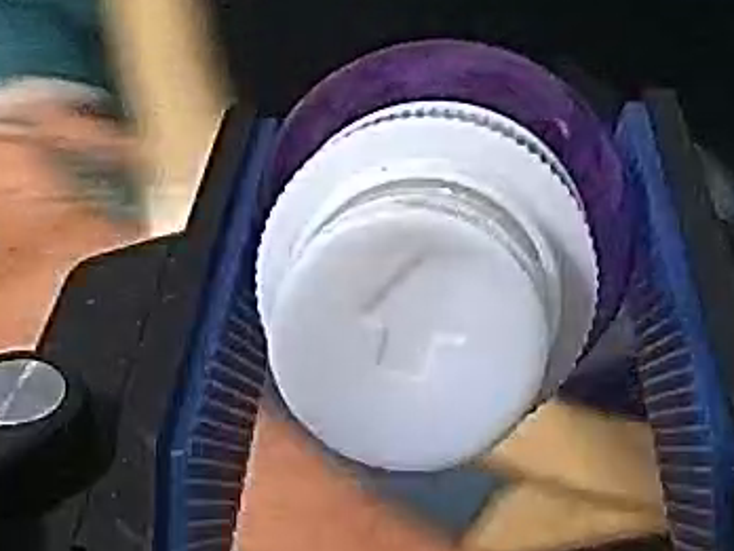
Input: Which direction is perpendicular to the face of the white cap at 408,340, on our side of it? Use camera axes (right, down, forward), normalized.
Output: [-0.10, -0.10, -0.99]
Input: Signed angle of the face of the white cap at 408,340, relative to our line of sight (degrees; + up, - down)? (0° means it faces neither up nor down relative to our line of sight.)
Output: 3
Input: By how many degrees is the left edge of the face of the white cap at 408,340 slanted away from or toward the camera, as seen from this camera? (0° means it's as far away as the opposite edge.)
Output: away by 4 deg
